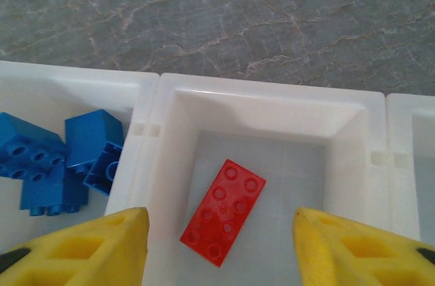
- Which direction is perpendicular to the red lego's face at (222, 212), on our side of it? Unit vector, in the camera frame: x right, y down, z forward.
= (-0.14, -0.26, -0.95)
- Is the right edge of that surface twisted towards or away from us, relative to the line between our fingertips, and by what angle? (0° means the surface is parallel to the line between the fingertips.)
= towards us by 7°
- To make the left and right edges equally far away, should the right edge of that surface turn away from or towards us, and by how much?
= turn it away from us by 7°
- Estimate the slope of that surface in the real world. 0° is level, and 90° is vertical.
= 1°
